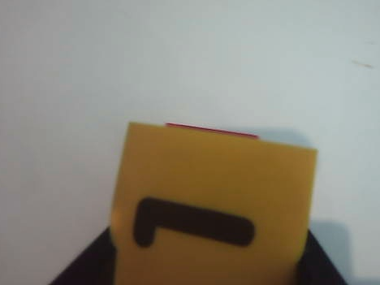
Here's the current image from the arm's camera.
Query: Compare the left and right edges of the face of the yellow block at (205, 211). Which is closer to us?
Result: right
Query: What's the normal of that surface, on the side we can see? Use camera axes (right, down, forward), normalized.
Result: [-0.23, -0.17, -0.96]
